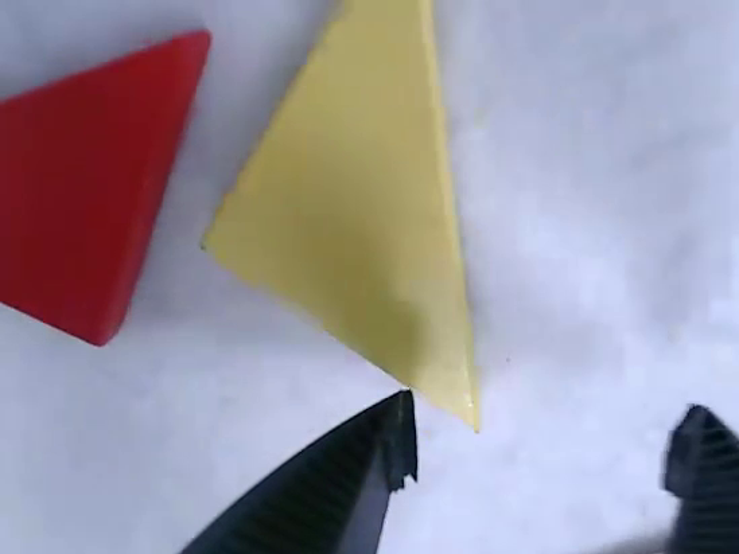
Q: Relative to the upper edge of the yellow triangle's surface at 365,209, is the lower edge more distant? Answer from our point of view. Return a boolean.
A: True
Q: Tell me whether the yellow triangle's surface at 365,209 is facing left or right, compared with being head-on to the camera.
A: Left
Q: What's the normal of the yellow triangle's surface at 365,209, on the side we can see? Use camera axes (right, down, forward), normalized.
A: [-0.17, 0.40, -0.90]
